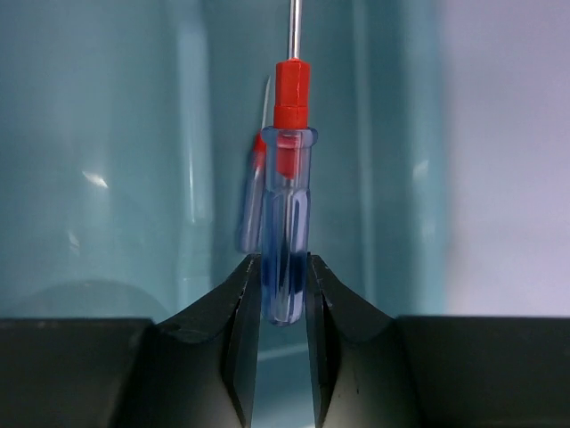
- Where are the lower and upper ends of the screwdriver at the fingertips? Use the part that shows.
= (281,325) and (296,0)
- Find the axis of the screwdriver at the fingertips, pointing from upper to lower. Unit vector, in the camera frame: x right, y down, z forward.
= [-0.04, 0.97, 0.24]
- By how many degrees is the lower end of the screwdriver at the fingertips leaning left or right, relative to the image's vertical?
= 2° left
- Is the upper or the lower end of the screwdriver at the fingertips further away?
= The lower end
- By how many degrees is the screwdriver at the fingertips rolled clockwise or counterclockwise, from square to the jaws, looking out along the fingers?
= 4° clockwise
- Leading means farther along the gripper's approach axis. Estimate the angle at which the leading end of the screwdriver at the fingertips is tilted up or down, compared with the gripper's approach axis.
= 55° up
